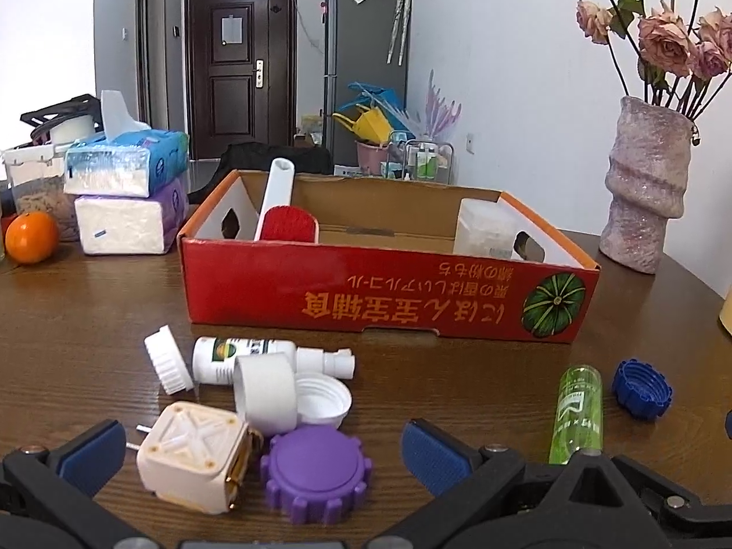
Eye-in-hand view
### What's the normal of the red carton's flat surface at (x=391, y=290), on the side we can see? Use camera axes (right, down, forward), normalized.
x=0.09, y=0.48, z=-0.87

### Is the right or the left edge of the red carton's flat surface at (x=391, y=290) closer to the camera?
The left edge

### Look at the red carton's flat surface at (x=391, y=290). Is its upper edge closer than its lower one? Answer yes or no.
Yes

